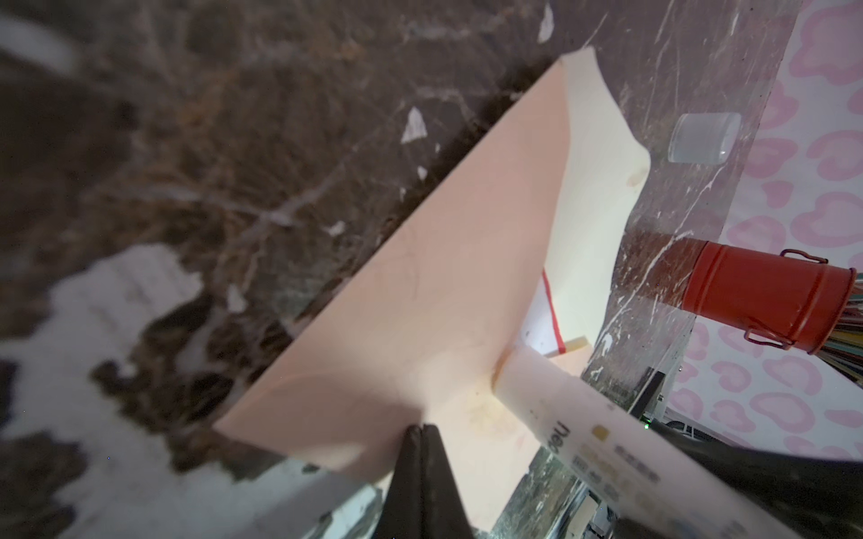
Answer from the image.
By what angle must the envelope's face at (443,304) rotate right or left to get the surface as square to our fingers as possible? turn it left by 37°
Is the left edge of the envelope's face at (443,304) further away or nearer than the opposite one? nearer
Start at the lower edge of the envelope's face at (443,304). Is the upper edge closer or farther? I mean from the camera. closer
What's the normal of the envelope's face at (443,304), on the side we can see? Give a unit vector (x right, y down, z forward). (0.64, 0.30, -0.70)
